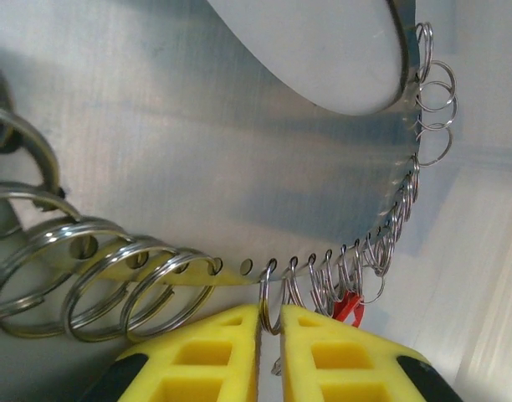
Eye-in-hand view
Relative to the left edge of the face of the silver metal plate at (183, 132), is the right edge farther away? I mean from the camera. Yes
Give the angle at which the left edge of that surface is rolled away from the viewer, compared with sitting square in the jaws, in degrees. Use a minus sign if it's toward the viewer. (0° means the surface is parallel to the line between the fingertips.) -46
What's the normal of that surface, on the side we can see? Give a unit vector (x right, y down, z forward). (0.70, 0.21, -0.68)
